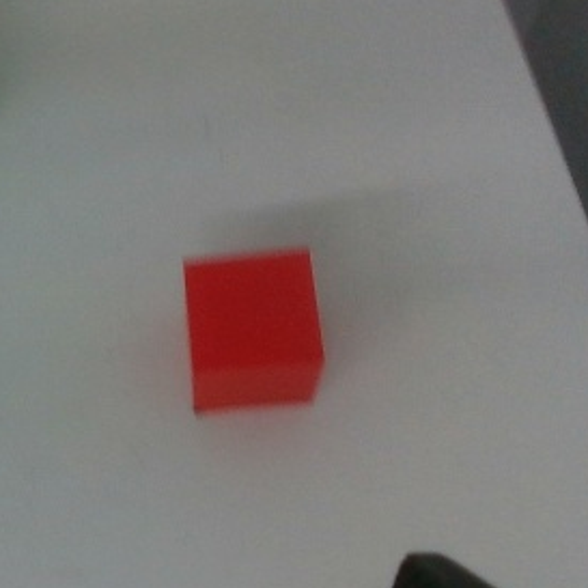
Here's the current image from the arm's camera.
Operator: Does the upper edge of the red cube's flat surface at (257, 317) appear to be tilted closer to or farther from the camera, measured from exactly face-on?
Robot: Farther from the camera.
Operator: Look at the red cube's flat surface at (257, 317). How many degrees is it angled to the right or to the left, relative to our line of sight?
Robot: To the right by 2°.
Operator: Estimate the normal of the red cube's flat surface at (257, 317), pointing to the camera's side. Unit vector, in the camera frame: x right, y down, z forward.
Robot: (0.07, -0.40, -0.91)
